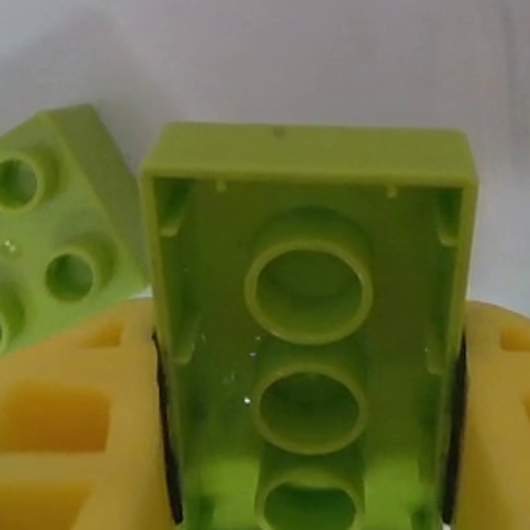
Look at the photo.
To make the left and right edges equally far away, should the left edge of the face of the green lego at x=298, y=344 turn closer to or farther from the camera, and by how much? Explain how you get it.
Normal (right, down, forward): x=-0.11, y=0.54, z=-0.84
Result: Turn it closer to the camera by 5°.
